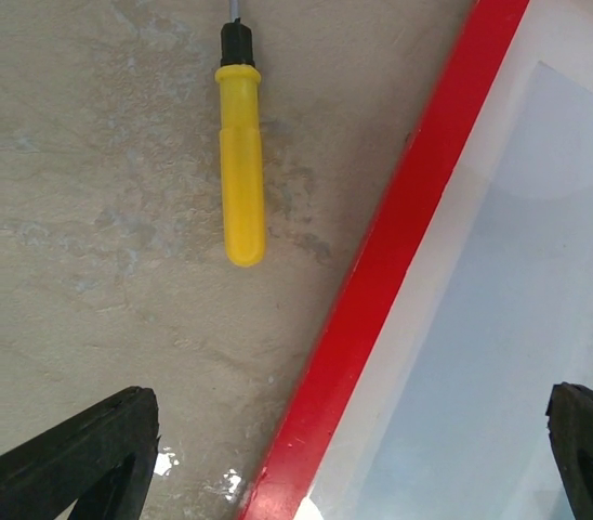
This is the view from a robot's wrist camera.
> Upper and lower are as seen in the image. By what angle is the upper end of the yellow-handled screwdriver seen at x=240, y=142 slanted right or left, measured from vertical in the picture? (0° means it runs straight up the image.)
Left by 2 deg.
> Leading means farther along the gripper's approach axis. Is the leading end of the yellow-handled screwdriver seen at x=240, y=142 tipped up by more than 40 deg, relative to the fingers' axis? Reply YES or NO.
YES
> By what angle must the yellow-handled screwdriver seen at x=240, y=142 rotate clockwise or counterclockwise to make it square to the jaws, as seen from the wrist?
Turn it clockwise by 2 deg.
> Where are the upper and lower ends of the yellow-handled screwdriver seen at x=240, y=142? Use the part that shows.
x=236, y=0 and x=244, y=266
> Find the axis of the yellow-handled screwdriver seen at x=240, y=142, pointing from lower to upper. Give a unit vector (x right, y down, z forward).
[-0.04, -1.00, 0.03]
